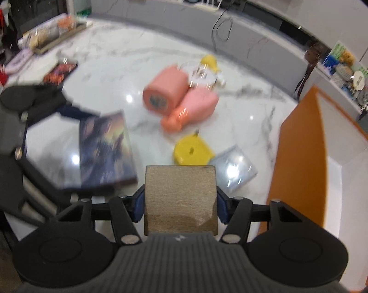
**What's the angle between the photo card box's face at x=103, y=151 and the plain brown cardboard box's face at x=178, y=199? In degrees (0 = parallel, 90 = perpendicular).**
10 degrees.

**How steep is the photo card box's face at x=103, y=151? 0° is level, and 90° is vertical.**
3 degrees.

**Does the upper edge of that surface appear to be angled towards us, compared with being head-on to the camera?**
No.

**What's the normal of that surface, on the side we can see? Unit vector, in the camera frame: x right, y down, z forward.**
[0.07, -0.51, -0.86]

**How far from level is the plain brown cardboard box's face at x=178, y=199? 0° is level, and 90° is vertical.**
10 degrees.

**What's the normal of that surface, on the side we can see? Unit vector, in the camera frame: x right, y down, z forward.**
[0.02, -0.37, -0.93]

